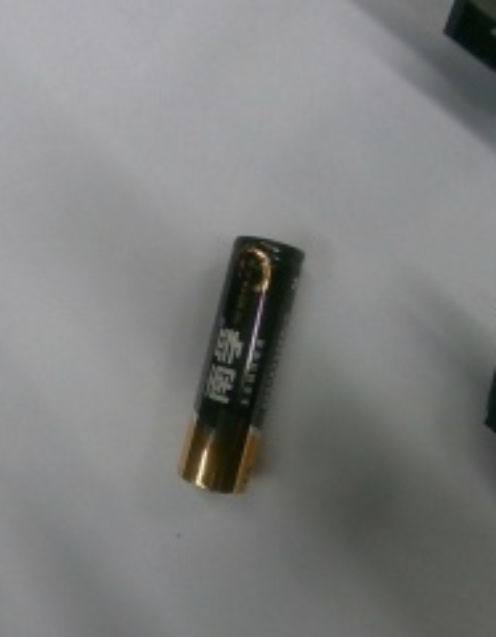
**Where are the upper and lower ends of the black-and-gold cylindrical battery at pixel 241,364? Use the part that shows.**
272,241 and 209,489

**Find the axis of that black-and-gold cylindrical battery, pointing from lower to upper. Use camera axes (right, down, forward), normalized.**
(0.24, -0.97, -0.02)

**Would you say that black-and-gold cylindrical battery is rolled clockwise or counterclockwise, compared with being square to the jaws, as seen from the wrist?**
clockwise

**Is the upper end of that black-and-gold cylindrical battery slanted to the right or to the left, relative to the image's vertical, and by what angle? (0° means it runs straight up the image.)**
14° to the right

